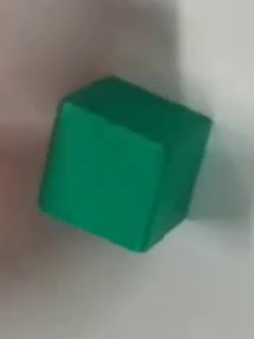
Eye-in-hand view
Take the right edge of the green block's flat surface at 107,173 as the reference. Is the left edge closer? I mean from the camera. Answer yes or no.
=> no
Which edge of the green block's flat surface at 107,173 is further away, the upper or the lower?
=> the lower edge
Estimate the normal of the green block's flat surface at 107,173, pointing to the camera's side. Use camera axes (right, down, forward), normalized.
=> (-0.40, 0.31, -0.86)
